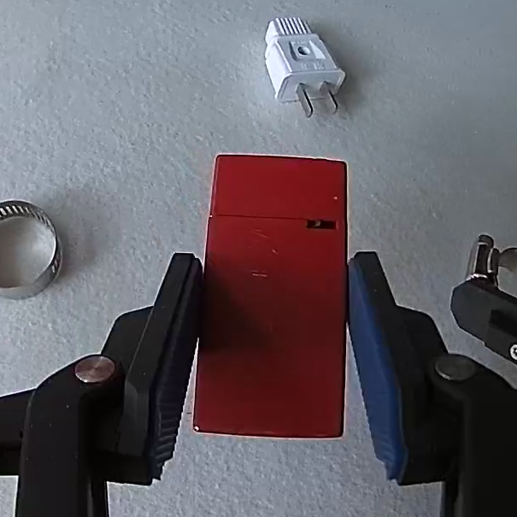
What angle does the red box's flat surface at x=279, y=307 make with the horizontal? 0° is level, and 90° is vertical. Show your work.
Normal (right, down, forward): (0.00, -0.20, -0.98)
Up: (0.21, -0.36, -0.91)
Result: 15 deg.

